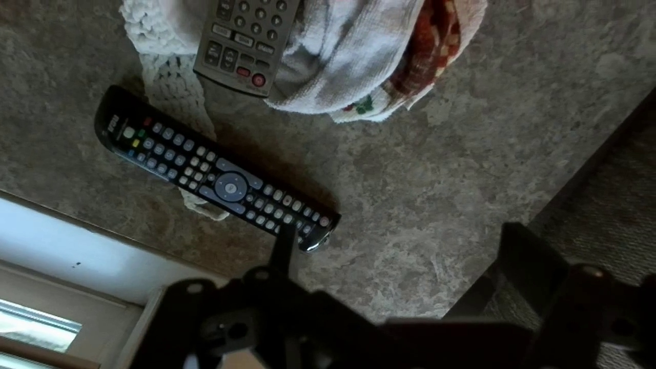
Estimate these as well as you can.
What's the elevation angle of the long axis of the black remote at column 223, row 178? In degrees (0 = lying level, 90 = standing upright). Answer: 4°.
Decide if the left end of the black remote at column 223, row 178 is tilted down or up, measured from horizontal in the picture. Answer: Up.
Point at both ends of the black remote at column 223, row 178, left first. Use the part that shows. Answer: column 92, row 113 and column 332, row 232
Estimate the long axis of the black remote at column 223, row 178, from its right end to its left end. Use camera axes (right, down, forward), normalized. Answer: (-0.82, -0.45, -0.34)
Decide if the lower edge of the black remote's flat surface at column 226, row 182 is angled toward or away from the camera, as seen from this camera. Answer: Away.
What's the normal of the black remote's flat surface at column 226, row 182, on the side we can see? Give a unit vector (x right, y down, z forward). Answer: (0.15, 0.40, -0.90)
